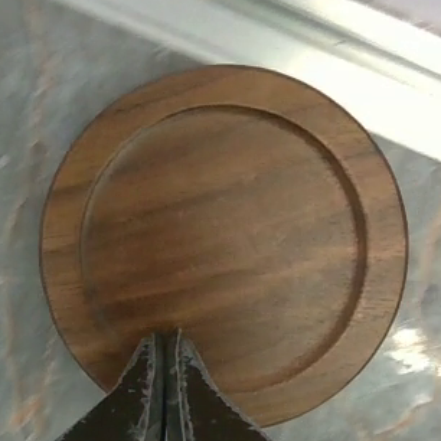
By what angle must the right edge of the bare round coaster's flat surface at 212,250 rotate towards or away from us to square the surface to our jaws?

Turn it away from us by 3°

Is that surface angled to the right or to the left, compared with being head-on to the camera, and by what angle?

0°

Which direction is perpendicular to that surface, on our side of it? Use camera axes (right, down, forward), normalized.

x=0.02, y=-0.03, z=-1.00

